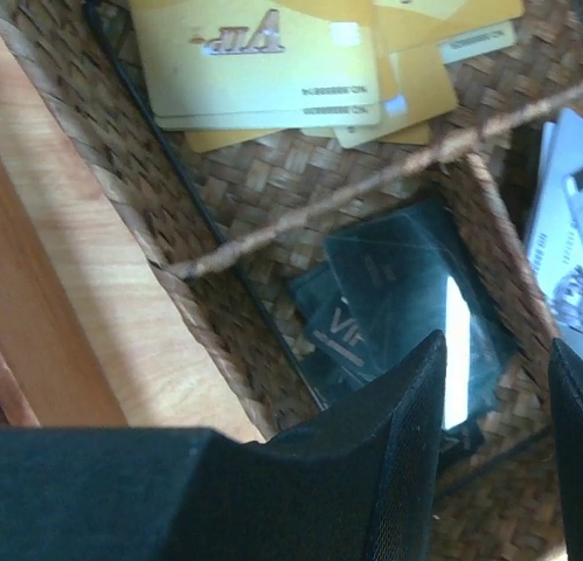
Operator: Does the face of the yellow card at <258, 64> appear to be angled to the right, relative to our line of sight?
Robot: no
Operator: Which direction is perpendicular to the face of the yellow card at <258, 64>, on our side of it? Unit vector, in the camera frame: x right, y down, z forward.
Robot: [-0.13, 0.14, -0.98]
